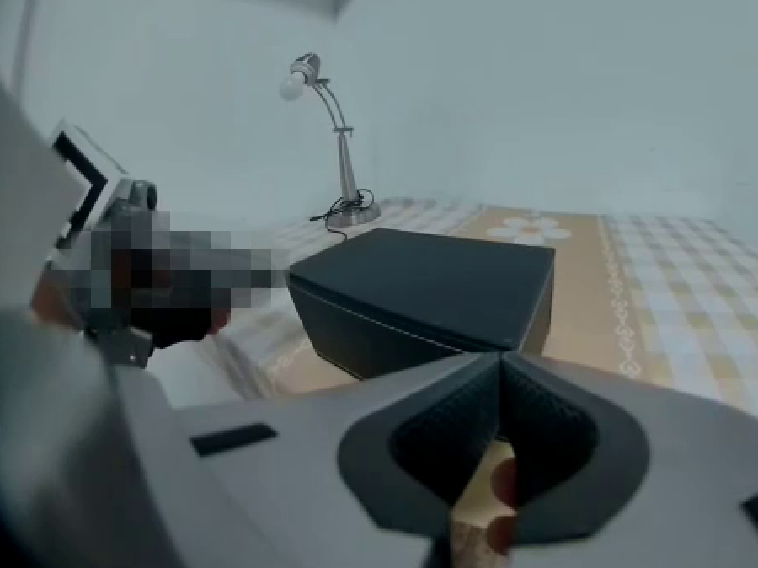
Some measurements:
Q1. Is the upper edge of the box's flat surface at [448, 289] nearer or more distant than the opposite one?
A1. More distant

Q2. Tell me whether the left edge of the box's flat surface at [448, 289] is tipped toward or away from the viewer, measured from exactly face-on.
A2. Away

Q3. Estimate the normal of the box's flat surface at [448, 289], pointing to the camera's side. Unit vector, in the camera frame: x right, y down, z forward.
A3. [-0.20, -0.85, -0.48]

